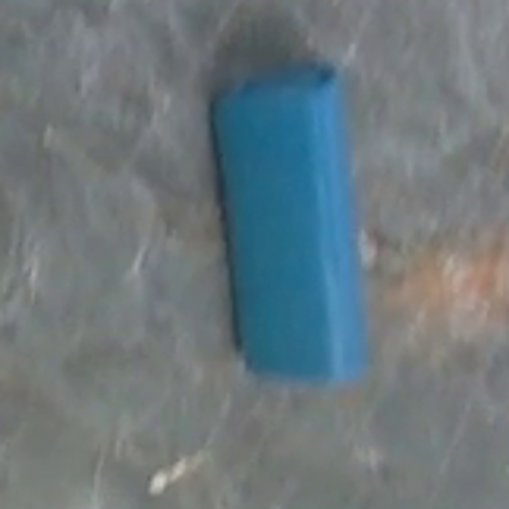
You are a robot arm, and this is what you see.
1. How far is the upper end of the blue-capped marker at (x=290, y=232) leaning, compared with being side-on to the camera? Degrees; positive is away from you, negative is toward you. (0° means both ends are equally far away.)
-16
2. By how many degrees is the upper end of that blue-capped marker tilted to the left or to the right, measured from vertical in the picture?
5 degrees left.
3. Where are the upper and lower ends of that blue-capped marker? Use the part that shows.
(x=276, y=70) and (x=303, y=387)
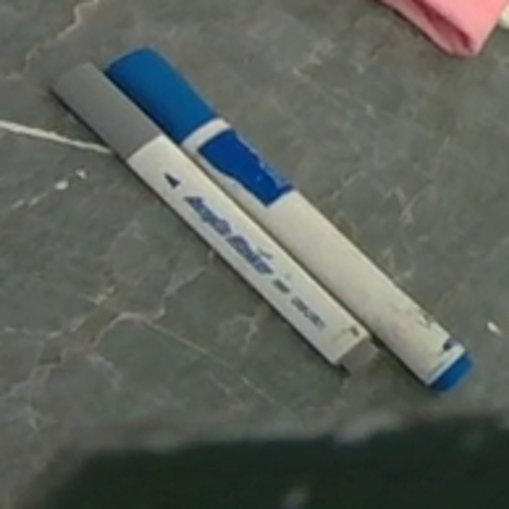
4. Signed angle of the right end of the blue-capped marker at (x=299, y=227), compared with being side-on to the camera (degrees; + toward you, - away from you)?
7
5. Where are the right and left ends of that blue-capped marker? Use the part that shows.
(x=460, y=381) and (x=121, y=58)
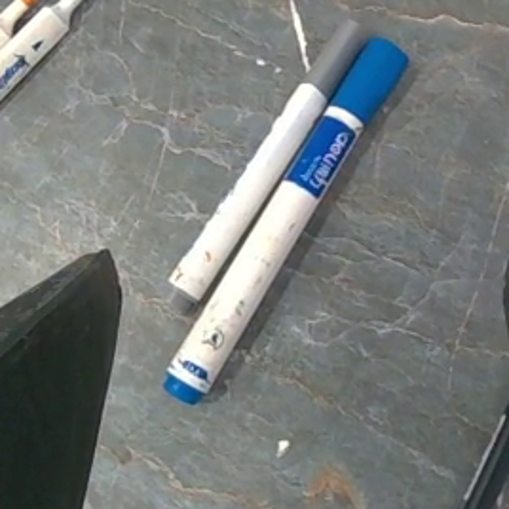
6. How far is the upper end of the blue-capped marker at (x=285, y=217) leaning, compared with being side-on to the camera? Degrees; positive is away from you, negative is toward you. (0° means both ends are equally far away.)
10
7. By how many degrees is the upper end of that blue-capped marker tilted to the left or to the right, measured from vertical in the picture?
31 degrees right.
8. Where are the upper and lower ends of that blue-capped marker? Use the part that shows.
(x=390, y=42) and (x=177, y=398)
